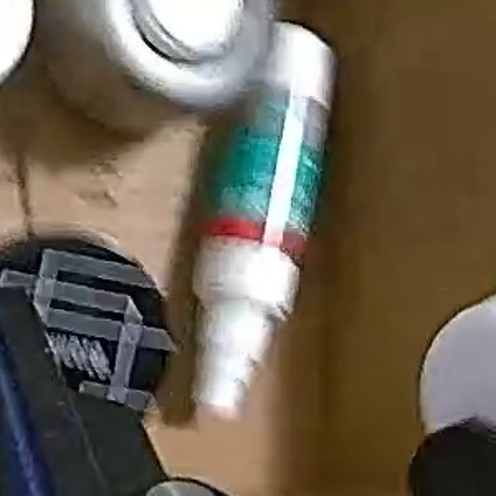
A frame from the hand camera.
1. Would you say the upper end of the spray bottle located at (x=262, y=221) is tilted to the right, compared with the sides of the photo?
yes
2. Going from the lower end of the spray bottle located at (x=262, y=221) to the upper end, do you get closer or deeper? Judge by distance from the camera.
deeper
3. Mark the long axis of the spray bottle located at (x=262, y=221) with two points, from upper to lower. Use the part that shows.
(x=300, y=25) and (x=211, y=414)
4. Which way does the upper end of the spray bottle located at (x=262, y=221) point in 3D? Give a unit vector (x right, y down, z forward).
x=0.22, y=-0.97, z=0.12
